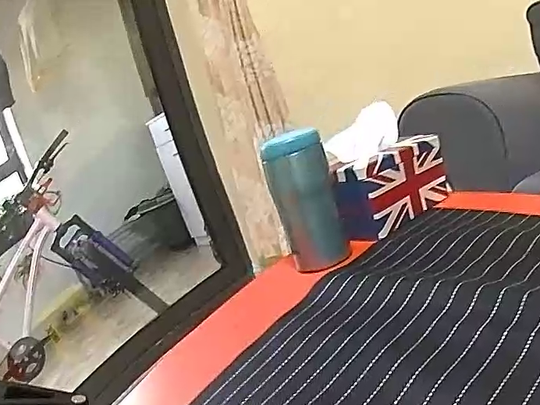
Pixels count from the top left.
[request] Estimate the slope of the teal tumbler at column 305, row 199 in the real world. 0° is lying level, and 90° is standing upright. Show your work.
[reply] Ends: upper column 288, row 131; lower column 324, row 268
Axis, lower to upper (right, down, forward): (-0.30, -0.93, -0.21)
Up: (-0.34, -0.92, -0.20)
Result: 87°
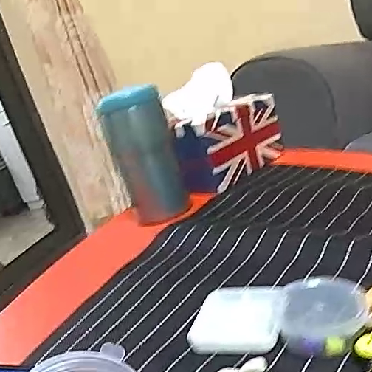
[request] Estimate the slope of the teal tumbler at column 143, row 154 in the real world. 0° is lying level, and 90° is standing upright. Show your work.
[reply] Ends: lower column 165, row 220; upper column 121, row 89
Axis, upper to lower (right, down, forward): (0.26, 0.92, 0.30)
Up: (-0.26, -0.92, -0.30)
Result: 90°
